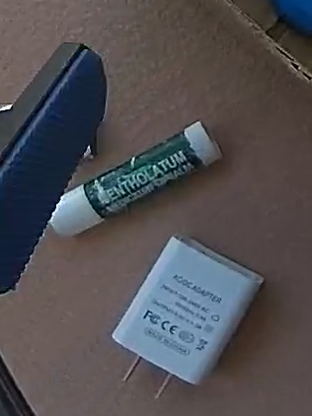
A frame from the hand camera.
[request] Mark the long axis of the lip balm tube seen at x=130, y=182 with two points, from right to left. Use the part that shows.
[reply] x=212, y=136 and x=47, y=225
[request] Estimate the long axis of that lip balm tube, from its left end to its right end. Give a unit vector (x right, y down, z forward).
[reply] x=0.84, y=-0.49, z=-0.21
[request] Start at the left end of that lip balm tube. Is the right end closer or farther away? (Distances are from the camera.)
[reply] Closer
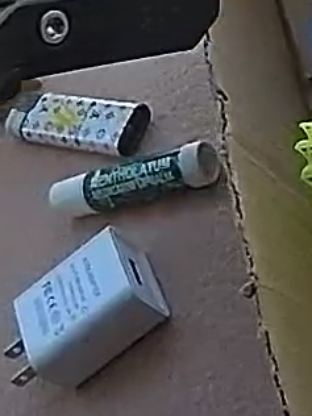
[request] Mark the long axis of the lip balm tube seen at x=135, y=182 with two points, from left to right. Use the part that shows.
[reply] x=50, y=206 and x=219, y=159
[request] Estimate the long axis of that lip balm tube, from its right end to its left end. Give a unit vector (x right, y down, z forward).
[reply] x=-0.80, y=0.20, z=0.56
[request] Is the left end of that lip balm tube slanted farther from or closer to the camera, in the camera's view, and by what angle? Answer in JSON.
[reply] {"direction": "farther", "degrees": 36}
